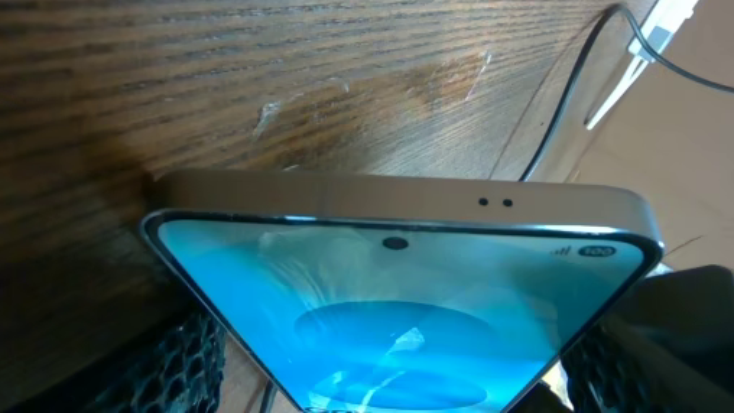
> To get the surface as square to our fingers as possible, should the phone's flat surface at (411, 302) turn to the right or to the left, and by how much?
Turn it right by 2 degrees.
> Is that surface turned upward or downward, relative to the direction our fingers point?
Down.
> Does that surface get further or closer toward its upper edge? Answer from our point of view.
Closer.
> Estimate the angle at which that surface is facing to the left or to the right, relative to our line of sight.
Left by 5 degrees.
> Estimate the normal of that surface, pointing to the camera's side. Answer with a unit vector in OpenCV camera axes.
[-0.08, 0.83, -0.55]
